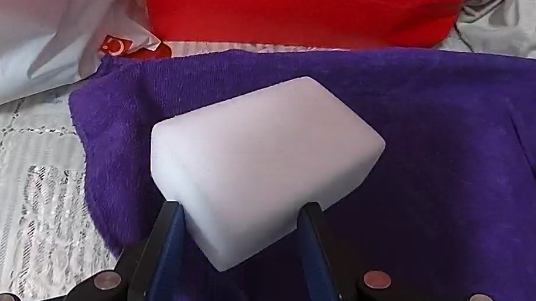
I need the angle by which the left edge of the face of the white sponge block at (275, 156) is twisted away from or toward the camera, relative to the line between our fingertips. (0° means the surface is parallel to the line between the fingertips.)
9° toward
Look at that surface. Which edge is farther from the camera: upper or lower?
upper
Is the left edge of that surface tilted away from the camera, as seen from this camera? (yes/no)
no
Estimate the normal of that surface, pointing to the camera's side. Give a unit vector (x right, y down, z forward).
[0.22, -0.64, -0.73]
